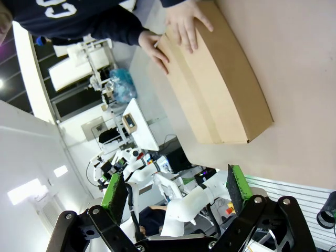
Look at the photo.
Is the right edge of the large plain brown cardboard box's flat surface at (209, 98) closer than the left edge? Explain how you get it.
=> Normal (right, down, forward): [-0.85, 0.42, -0.32]
Result: yes
